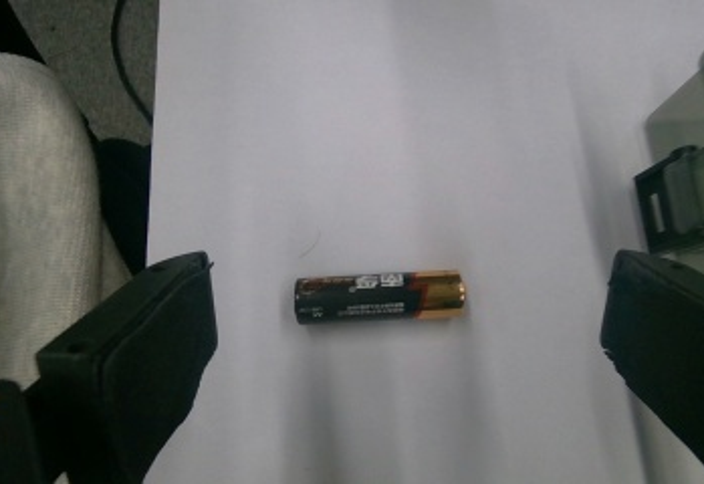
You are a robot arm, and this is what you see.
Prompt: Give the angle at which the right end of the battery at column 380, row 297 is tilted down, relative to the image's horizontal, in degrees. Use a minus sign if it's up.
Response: -3

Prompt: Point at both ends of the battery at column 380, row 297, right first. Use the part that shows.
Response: column 465, row 292 and column 295, row 302

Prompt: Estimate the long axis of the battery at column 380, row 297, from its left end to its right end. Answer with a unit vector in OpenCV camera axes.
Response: (1.00, -0.06, -0.03)

